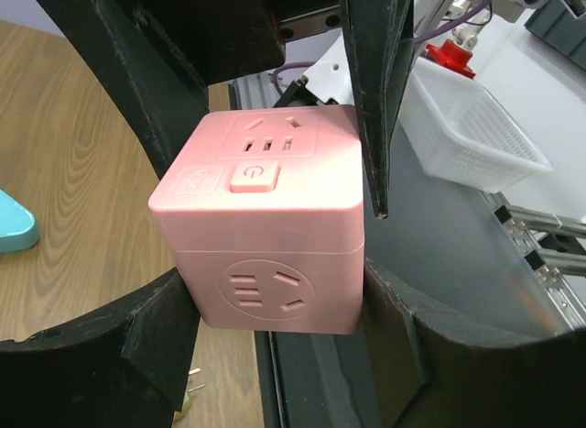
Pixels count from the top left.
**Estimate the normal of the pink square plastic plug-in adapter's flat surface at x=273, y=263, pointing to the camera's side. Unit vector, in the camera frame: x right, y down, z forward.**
x=-0.13, y=0.64, z=-0.76

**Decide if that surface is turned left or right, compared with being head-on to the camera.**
Left

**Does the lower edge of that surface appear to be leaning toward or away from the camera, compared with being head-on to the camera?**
Away

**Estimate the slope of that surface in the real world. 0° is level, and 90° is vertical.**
87°

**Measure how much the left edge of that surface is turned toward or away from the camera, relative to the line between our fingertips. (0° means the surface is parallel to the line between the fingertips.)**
7° away

